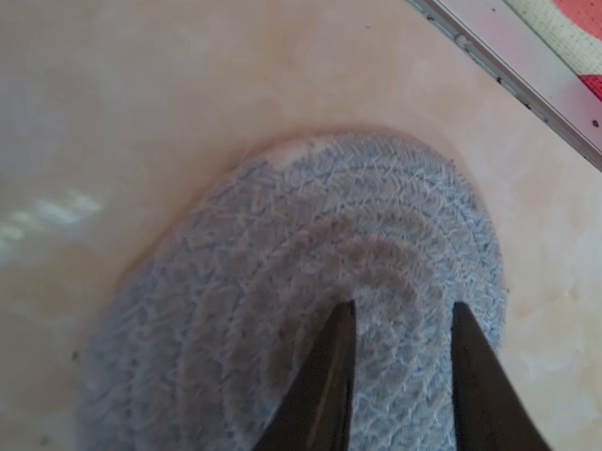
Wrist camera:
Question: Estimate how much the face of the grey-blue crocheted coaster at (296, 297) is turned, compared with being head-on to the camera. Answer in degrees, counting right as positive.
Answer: 15

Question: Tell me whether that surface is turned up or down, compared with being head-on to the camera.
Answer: Down.

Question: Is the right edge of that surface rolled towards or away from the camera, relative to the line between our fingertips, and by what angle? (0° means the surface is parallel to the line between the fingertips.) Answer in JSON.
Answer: {"direction": "away", "degrees": 28}

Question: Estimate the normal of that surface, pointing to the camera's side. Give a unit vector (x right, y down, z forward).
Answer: (0.24, 0.20, -0.95)

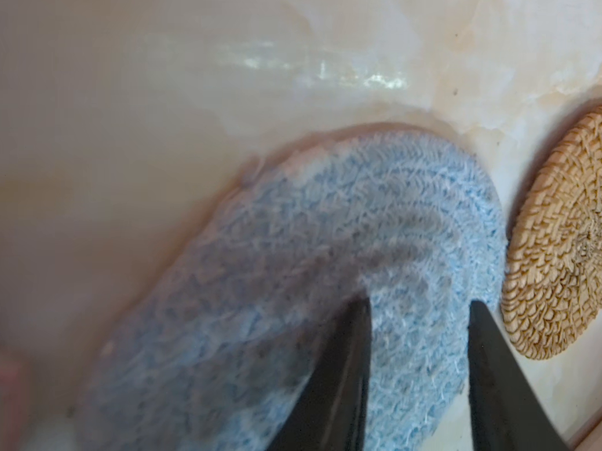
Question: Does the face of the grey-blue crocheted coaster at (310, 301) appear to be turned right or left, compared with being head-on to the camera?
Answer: Right.

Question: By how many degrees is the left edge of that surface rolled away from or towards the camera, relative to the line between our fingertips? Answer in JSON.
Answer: {"direction": "towards", "degrees": 36}

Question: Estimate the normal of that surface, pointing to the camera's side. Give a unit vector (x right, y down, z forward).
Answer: (0.36, 0.40, -0.84)

